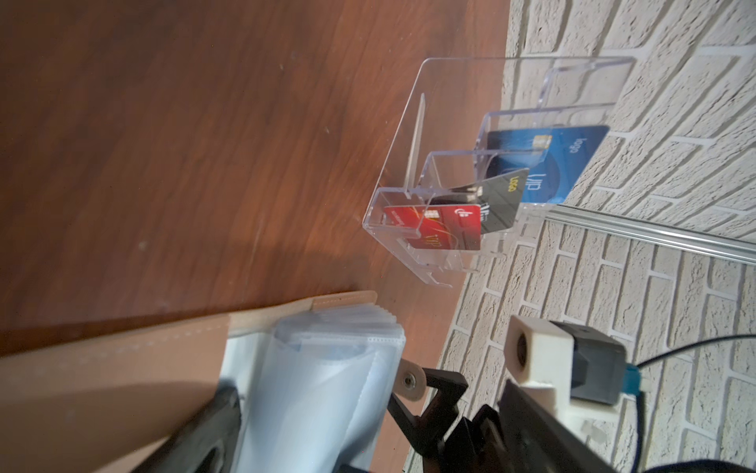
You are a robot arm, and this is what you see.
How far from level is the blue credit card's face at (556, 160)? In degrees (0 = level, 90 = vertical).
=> 73 degrees.
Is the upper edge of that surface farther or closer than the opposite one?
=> Closer.
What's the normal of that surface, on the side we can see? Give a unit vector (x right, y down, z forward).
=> (-0.11, 0.94, -0.31)
